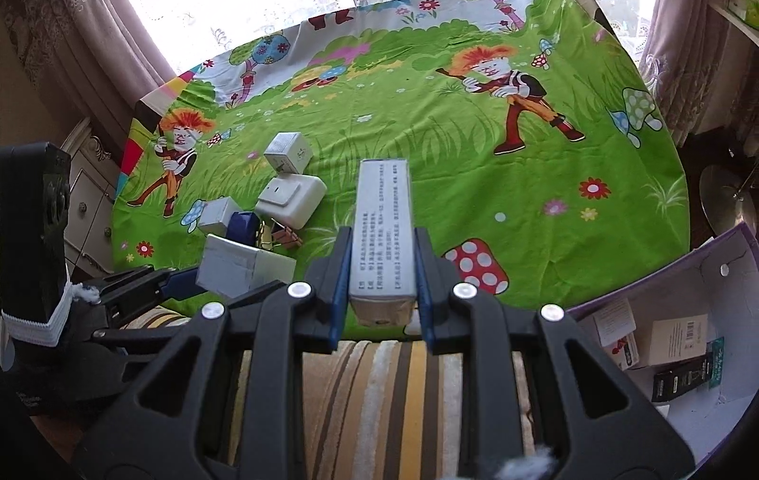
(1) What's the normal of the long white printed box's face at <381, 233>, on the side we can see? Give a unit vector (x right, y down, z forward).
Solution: x=-0.02, y=-0.58, z=-0.81
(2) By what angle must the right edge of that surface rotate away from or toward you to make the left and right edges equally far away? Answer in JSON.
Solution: {"turn": "away", "degrees": 1}
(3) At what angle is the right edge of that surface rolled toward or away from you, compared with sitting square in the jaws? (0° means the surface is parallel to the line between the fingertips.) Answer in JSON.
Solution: {"direction": "toward", "degrees": 1}
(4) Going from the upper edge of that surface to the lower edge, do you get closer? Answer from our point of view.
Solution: Yes
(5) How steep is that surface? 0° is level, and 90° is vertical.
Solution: 16°
